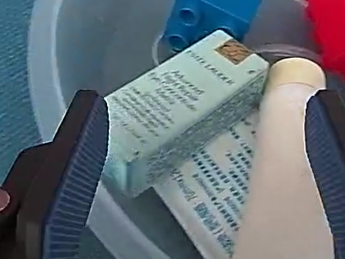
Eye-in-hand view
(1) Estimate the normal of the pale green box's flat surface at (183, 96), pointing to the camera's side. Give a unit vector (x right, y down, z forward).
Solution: x=0.14, y=-0.59, z=-0.80
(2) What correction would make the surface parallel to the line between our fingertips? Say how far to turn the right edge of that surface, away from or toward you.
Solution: Turn it 10° toward me.
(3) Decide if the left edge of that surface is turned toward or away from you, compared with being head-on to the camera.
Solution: Toward.
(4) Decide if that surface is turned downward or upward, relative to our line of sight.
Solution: Up.
